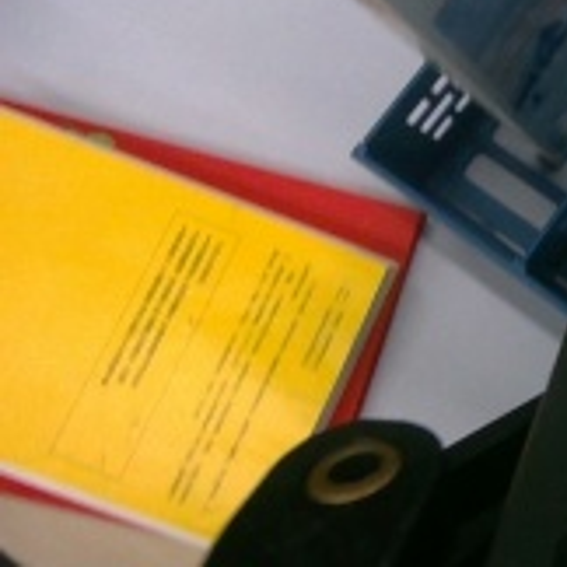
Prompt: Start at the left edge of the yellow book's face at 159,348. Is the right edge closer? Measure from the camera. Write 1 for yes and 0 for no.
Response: 1

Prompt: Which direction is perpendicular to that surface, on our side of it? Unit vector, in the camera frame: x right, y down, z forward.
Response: (-0.45, 0.01, -0.89)

